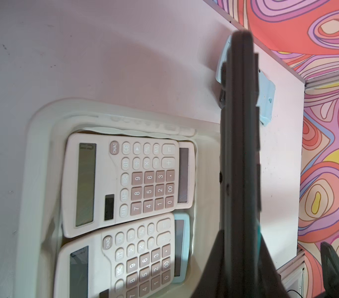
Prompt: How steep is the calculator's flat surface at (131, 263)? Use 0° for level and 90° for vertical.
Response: 2°.

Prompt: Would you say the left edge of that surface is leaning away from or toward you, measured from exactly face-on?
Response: Toward.

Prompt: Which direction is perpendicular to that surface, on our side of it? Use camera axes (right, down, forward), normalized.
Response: x=0.38, y=0.04, z=-0.92

